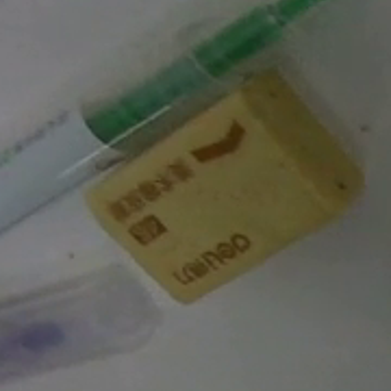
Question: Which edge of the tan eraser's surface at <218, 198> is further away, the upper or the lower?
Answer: lower

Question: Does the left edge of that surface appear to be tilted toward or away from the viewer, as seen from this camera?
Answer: away

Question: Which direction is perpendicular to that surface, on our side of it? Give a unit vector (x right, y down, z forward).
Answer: (-0.43, 0.44, -0.79)

